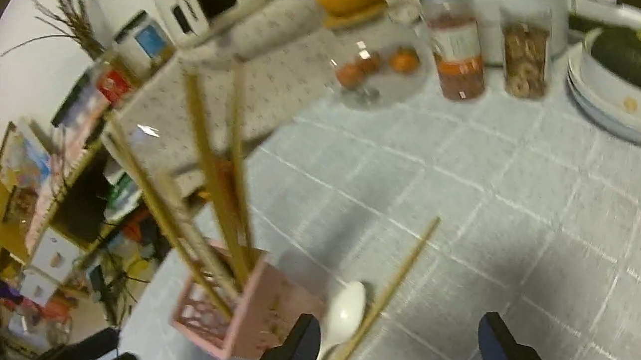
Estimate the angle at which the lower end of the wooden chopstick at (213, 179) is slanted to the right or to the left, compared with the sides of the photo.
right by 16 degrees
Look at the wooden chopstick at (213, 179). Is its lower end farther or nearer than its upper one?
farther
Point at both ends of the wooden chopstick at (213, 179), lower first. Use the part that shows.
(250, 285) and (190, 70)
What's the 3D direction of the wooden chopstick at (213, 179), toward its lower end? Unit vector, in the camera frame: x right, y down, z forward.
x=0.09, y=0.86, z=0.50
